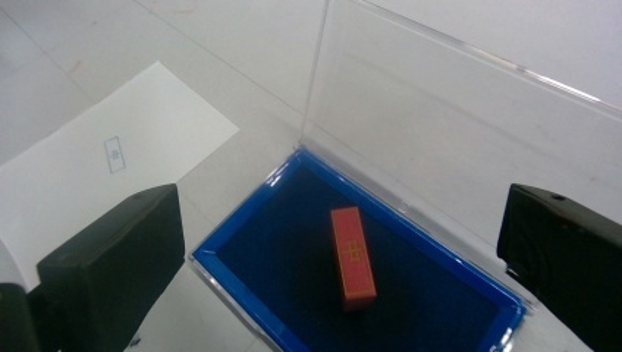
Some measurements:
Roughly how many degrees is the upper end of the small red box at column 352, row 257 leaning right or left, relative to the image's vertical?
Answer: Left by 10 degrees
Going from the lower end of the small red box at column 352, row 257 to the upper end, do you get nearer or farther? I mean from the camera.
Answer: Farther
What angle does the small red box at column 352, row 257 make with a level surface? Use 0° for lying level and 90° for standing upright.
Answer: 1 degree
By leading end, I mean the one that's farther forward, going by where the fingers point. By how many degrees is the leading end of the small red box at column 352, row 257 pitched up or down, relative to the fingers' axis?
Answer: Up by 44 degrees
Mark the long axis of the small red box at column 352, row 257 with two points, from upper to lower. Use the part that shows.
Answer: column 343, row 208 and column 361, row 309
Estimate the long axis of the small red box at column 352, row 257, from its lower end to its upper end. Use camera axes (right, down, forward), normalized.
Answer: x=-0.12, y=-0.88, z=0.47
